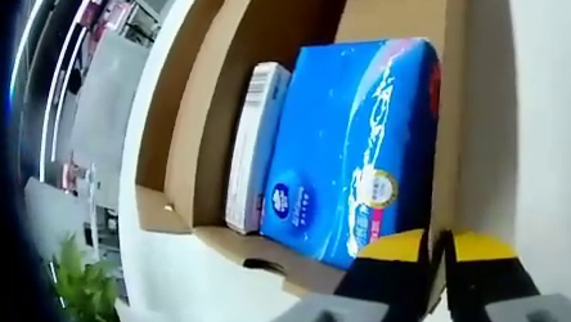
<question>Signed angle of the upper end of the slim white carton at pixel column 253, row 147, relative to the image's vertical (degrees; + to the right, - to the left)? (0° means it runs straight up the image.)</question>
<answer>12</answer>
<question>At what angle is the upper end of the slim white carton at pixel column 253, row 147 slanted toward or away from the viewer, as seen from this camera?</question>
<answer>Away from the viewer by 3°.</answer>
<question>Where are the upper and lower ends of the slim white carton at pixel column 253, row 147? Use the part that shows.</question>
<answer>column 276, row 62 and column 241, row 233</answer>
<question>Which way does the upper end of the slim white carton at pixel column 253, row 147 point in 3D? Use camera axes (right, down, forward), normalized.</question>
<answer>(0.21, -0.98, 0.03)</answer>
